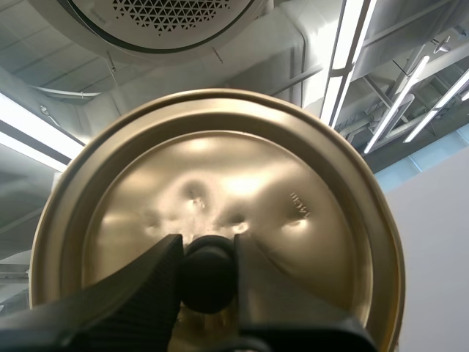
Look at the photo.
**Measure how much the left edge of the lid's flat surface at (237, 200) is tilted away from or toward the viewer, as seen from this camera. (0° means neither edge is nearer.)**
Away by 3 degrees.

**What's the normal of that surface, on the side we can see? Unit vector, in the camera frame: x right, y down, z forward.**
(-0.07, -0.10, -0.99)

